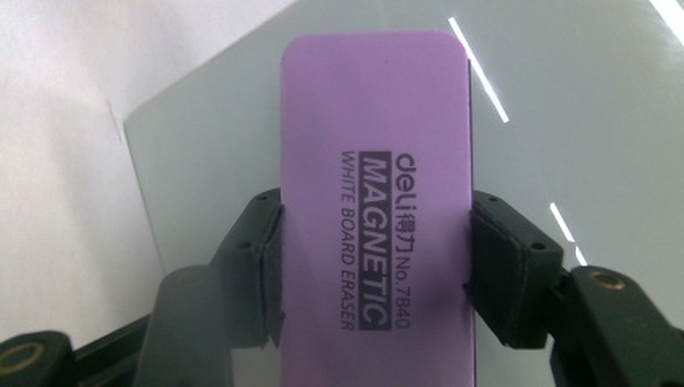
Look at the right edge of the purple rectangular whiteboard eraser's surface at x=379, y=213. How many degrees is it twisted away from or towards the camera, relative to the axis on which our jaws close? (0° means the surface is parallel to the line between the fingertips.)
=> 4 degrees towards the camera
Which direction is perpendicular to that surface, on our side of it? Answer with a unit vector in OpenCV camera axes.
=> (-0.05, -0.05, -1.00)
